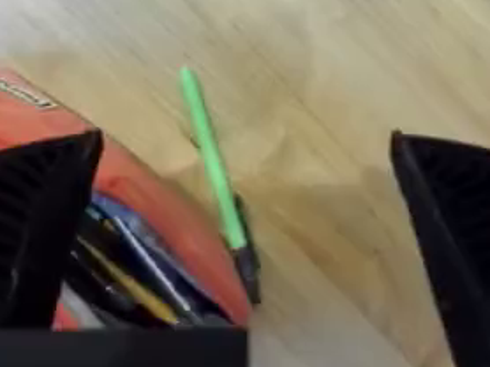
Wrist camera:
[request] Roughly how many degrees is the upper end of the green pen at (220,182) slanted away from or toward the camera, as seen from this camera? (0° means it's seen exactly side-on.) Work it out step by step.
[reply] Ends: upper (183,67); lower (258,302)
Axis, lower to upper (right, down, forward): [-0.31, -0.95, 0.03]
Result: 3° away from the camera.
